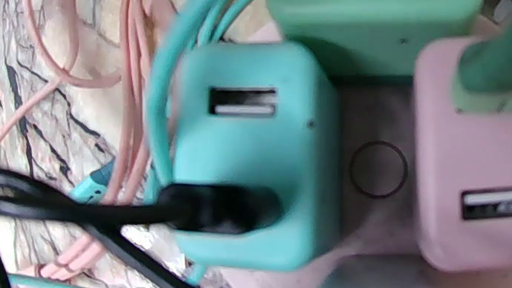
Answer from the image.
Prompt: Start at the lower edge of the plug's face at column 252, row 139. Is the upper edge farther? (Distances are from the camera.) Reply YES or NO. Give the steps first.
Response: Normal (right, down, forward): [-0.22, -0.14, -0.96]
Result: YES

